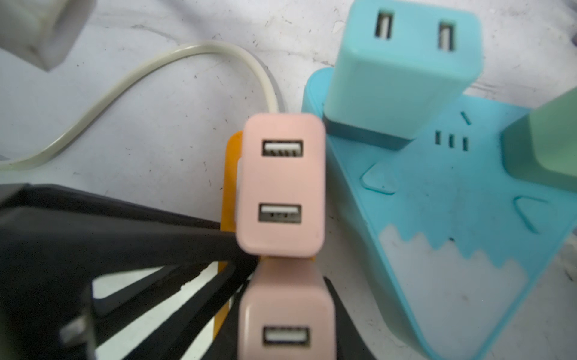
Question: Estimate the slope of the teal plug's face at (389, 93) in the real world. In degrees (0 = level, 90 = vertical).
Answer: 77°.

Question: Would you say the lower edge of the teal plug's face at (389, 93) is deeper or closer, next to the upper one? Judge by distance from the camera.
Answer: Deeper.

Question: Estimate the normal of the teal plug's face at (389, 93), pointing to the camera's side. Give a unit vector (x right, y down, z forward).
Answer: (-0.28, 0.91, -0.32)

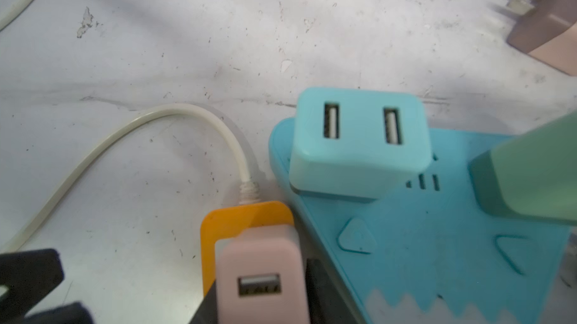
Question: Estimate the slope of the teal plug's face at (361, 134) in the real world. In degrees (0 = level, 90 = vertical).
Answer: 10°.

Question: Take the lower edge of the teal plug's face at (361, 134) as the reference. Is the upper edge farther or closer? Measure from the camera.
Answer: Farther.

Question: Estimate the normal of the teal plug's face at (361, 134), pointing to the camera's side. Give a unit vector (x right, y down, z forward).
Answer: (0.02, -0.34, -0.94)

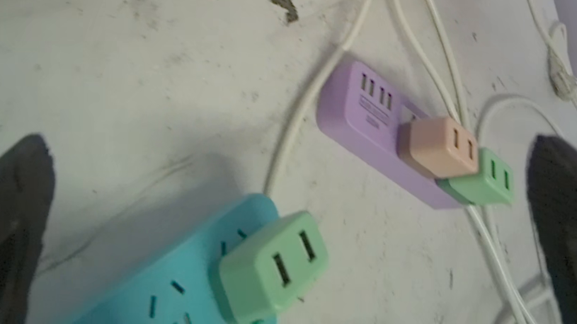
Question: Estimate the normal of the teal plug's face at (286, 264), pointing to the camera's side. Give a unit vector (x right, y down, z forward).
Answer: (0.56, -0.22, -0.80)

